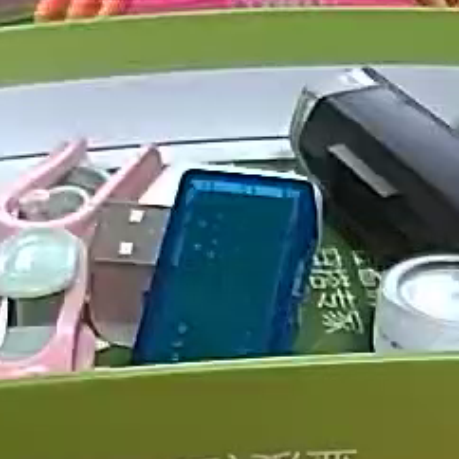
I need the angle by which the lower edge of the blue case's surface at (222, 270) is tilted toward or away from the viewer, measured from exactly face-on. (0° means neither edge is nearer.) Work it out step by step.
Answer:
Normal (right, down, forward): [-0.03, -0.55, -0.83]
Result: Toward the viewer by 32 degrees
